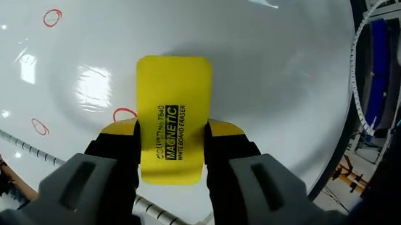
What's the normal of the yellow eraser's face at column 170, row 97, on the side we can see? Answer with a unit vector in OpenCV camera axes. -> x=0.21, y=0.32, z=-0.92
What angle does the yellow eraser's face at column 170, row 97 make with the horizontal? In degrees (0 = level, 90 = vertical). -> 4°.
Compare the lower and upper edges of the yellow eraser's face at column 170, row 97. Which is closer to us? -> Upper.
